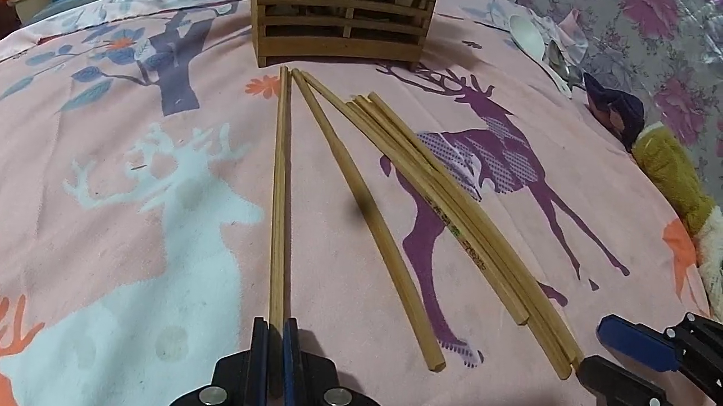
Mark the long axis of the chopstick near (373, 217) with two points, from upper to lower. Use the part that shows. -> (293, 70) and (438, 371)
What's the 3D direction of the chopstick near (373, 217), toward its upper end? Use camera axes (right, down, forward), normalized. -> (-0.37, -0.75, 0.55)
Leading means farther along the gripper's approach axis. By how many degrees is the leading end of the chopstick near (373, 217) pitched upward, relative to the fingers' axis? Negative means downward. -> 41
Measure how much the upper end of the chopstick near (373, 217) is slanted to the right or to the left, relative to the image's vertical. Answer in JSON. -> {"direction": "left", "degrees": 26}
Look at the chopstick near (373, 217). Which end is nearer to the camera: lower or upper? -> the lower end
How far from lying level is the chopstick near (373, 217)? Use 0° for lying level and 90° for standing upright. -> 1°
